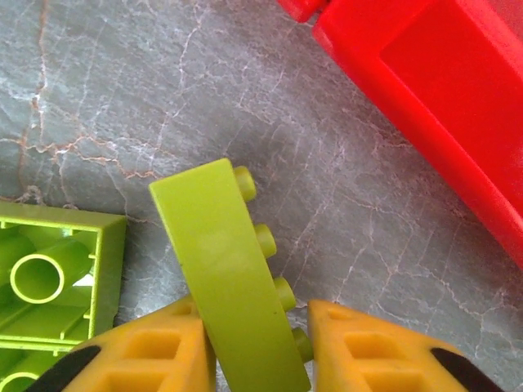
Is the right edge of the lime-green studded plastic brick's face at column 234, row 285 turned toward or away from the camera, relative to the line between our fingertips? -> Away from the camera.
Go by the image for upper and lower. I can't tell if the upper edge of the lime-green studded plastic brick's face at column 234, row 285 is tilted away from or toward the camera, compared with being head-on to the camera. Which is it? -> Toward the camera.
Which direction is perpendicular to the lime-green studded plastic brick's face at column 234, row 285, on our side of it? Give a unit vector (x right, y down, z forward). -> (0.19, 0.09, -0.98)
